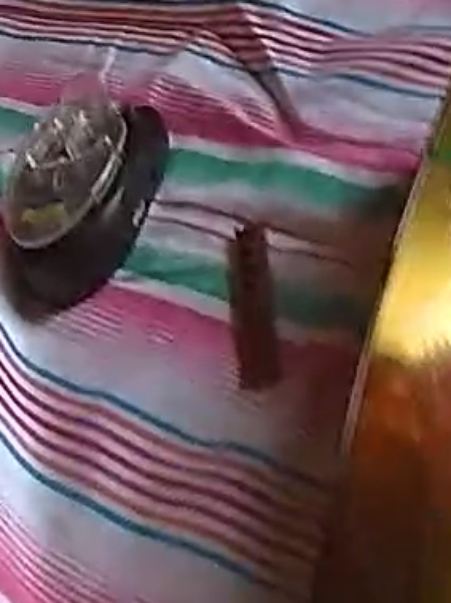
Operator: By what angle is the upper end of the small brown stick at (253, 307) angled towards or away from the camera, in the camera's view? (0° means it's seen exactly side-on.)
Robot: Away from the camera by 45°
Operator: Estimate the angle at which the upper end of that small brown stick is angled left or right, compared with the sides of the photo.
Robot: Left by 4°
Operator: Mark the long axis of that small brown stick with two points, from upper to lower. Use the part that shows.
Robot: (248, 222) and (261, 391)
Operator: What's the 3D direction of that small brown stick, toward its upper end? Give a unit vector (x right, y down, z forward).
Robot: (-0.02, -0.71, 0.71)
